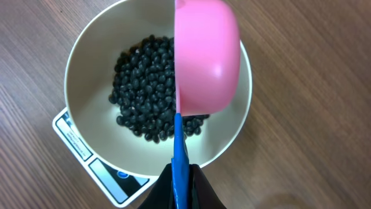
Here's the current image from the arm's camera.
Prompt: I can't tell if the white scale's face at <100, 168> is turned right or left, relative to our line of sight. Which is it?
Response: Left.

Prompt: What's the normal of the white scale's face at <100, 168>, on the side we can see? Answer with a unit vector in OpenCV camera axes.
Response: (-0.09, 0.00, -1.00)

